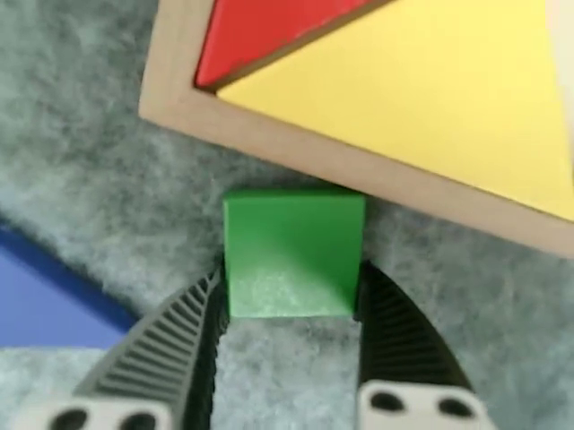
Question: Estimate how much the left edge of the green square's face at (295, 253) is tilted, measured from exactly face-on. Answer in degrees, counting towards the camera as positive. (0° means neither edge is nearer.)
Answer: 4

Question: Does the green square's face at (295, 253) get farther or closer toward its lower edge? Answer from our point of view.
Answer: Farther.

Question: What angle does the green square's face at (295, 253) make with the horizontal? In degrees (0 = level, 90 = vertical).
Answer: 3 deg.

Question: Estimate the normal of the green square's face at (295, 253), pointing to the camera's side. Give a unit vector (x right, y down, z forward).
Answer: (0.05, 0.38, -0.92)

